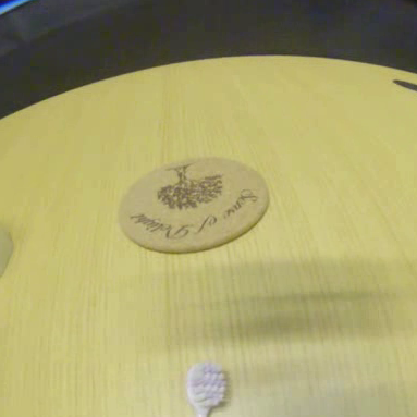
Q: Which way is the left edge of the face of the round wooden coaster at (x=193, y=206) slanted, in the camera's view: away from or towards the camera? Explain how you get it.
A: Normal (right, down, forward): x=-0.17, y=-0.70, z=-0.70
Result: away
